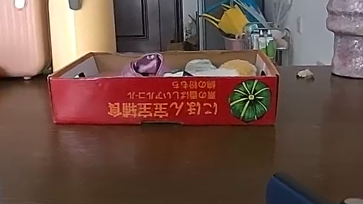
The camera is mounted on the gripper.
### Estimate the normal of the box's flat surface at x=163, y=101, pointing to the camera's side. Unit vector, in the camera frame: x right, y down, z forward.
[-0.06, 0.33, -0.94]

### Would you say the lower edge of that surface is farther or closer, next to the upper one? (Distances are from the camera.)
farther

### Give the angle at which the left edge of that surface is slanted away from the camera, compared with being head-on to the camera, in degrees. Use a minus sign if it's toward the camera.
6

